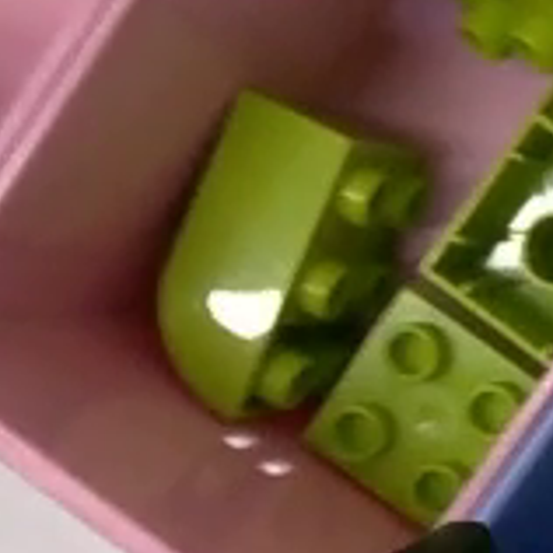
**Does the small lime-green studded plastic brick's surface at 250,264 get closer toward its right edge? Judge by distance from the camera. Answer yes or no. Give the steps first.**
Normal (right, down, forward): [-0.40, 0.01, -0.91]
Result: Yes.

